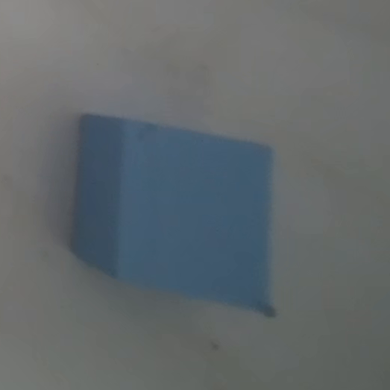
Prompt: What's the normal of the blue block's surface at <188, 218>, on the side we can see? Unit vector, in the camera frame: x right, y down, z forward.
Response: (0.54, 0.15, -0.83)

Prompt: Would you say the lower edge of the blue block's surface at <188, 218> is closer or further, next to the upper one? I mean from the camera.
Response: Further.

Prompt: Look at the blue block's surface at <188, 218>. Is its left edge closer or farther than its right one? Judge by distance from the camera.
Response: Closer.

